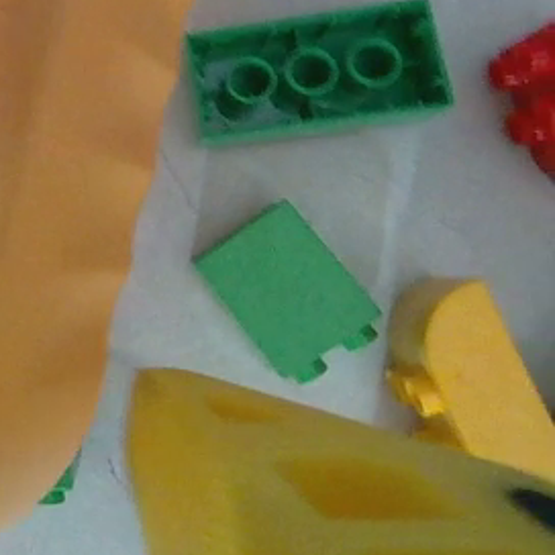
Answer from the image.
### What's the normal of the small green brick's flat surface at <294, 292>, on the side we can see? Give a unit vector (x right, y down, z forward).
x=0.15, y=0.00, z=-0.99

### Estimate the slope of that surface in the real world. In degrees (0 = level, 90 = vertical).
1 degree

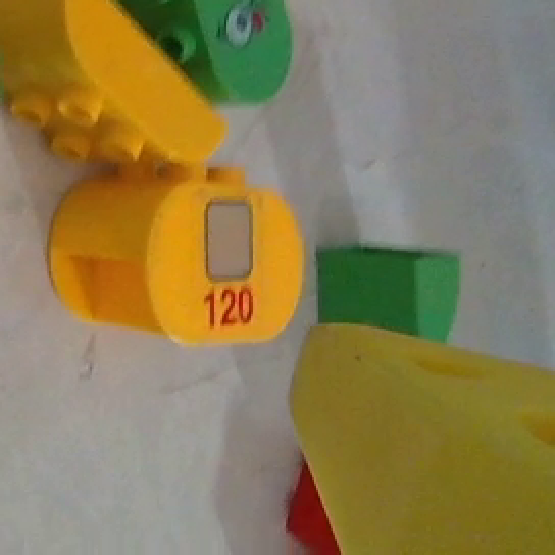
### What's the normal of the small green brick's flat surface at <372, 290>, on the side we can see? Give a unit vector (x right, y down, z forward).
x=-0.54, y=0.08, z=-0.84

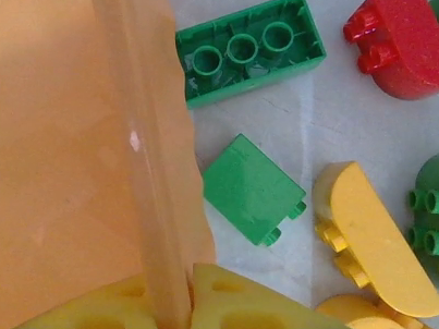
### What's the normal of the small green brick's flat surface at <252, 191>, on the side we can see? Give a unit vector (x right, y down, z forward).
x=0.01, y=-0.02, z=-1.00

